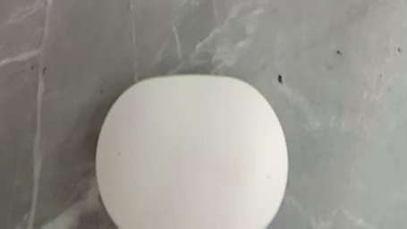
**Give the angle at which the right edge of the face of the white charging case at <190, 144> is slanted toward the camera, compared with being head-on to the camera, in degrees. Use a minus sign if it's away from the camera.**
0

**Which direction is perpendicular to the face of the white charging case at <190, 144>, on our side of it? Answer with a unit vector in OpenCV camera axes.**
(0.01, -0.02, -1.00)

